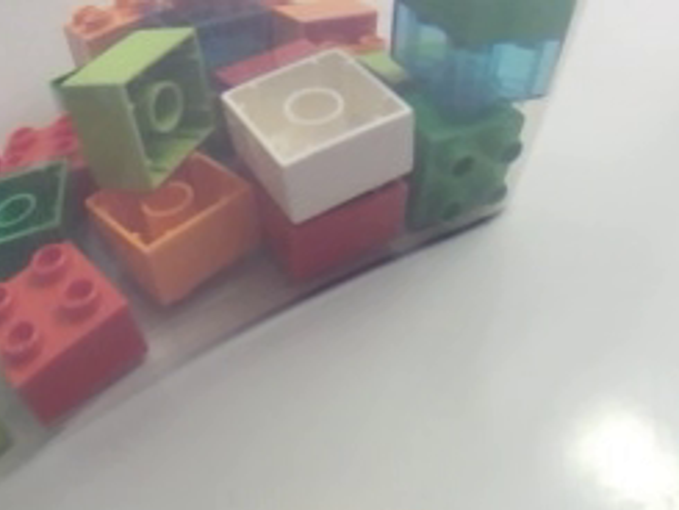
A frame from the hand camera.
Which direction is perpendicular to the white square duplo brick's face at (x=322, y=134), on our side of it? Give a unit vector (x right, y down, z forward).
[0.54, 0.63, -0.56]
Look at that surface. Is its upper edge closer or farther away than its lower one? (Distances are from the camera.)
Closer
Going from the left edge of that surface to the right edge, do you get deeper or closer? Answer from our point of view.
Deeper
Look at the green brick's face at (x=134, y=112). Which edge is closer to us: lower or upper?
Upper
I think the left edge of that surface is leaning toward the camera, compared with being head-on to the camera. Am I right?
Yes
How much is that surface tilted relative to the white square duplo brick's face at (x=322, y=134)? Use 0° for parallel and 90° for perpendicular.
2°
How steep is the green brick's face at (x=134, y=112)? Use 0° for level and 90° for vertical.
84°
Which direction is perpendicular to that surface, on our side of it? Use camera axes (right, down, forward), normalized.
[0.56, 0.64, -0.53]
